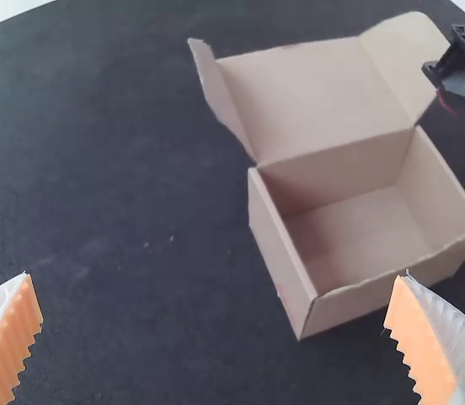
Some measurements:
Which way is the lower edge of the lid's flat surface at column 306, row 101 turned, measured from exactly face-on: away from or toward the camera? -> toward the camera
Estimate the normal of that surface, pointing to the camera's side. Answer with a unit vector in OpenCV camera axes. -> (0.02, -0.45, -0.89)
